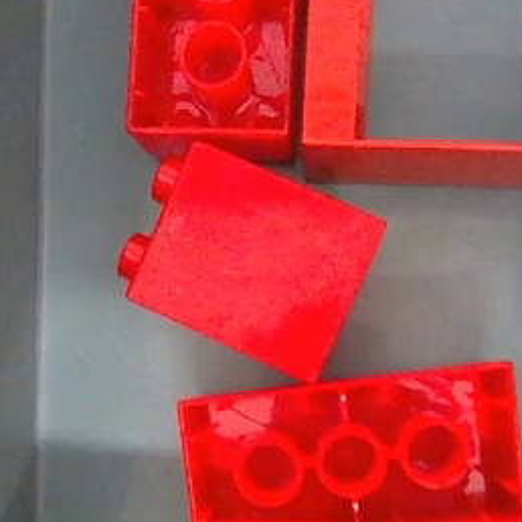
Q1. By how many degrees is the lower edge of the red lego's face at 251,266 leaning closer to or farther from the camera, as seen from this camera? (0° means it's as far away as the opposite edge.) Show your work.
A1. Normal (right, down, forward): x=-0.08, y=-0.10, z=-0.99
Result: 5 deg closer.

